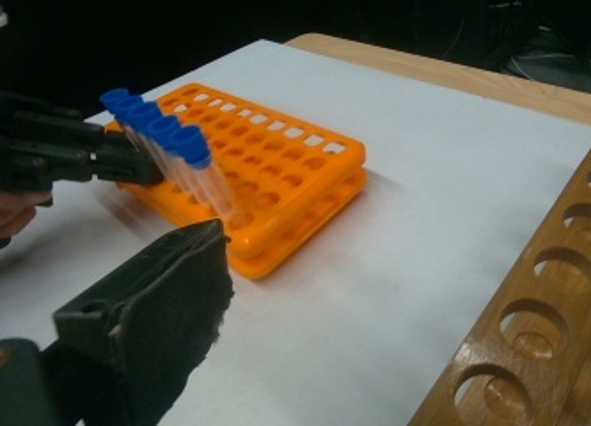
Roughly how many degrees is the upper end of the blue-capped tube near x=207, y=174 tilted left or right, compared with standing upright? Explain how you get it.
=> Ends: upper x=181, y=127; lower x=231, y=218
Axis, lower to upper (right, down, forward): x=-0.21, y=-0.63, z=-0.75
Up: x=-0.25, y=-0.71, z=-0.66
Result: left by 1°
